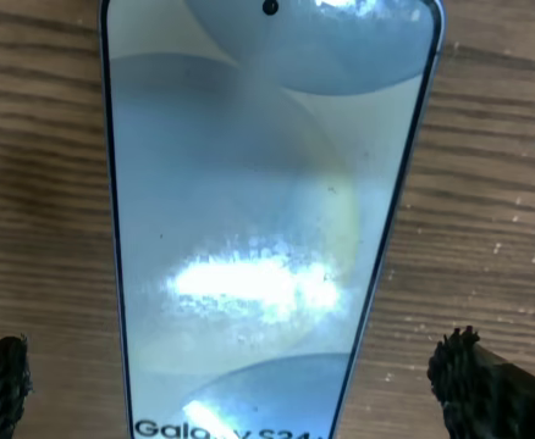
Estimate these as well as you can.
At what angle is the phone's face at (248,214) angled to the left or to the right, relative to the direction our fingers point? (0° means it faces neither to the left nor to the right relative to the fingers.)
left by 2°

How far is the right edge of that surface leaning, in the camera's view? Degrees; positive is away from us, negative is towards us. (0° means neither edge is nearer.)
1

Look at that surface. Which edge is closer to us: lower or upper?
upper

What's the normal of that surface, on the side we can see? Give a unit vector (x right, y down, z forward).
[0.06, 0.43, -0.90]

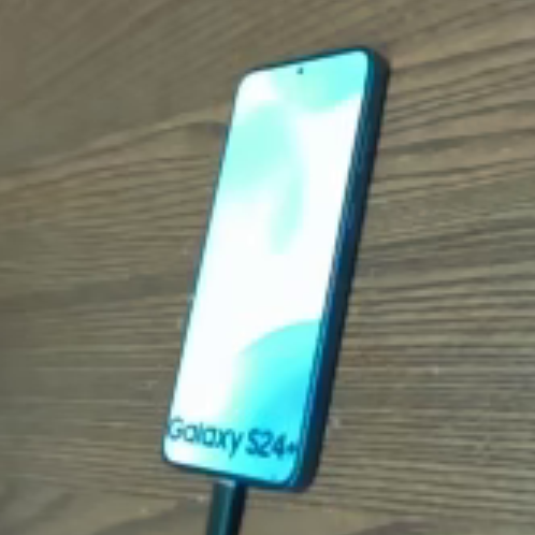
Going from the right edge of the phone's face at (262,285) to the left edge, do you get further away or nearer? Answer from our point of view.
further away

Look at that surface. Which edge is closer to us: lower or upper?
lower

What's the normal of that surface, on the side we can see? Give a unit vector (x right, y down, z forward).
[-0.72, -0.26, -0.64]

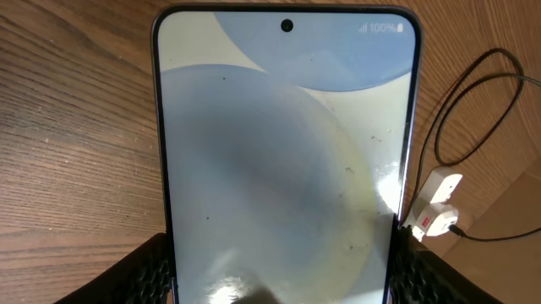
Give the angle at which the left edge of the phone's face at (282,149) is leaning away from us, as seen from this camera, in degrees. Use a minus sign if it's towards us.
-2

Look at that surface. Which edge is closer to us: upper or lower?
upper

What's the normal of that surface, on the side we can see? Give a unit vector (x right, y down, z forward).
[0.00, 0.33, -0.94]

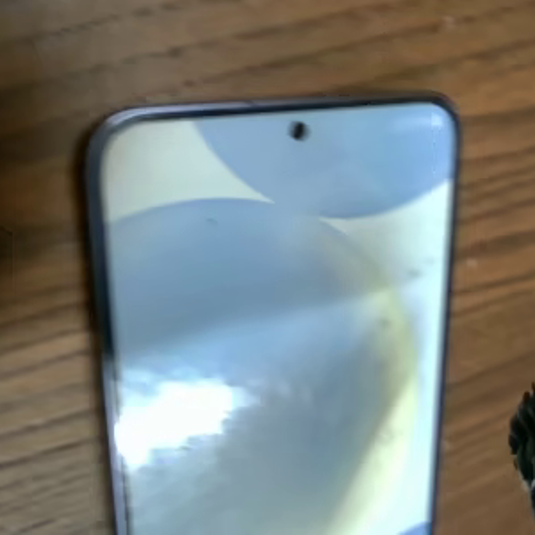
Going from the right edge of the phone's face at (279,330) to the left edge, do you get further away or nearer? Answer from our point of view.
nearer

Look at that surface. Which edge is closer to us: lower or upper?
upper

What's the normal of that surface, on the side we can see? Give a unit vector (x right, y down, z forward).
[0.43, 0.29, -0.86]

